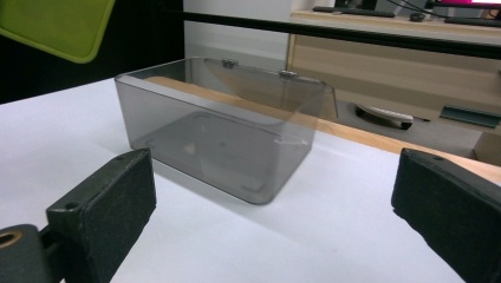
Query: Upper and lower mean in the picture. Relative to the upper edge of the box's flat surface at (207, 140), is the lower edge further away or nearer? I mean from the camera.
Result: Further away
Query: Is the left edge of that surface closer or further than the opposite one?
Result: Further
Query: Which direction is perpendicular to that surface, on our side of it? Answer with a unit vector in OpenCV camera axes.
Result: x=-0.50, y=0.43, z=-0.76
